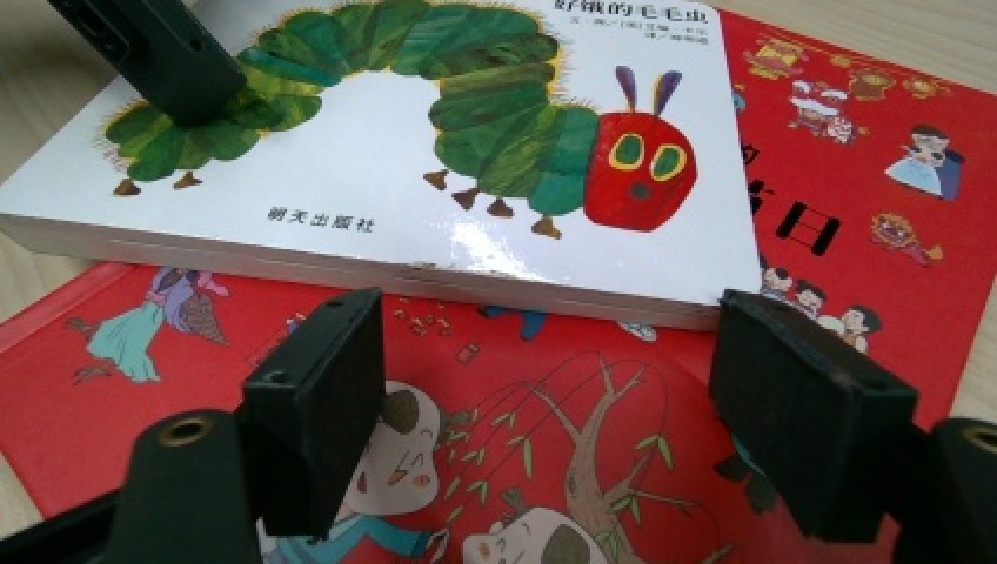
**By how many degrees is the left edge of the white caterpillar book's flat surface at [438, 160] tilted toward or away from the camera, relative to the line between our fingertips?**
0 deg

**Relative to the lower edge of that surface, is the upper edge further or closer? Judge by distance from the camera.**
Further

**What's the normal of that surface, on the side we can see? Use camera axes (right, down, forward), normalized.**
x=0.00, y=-0.57, z=-0.82

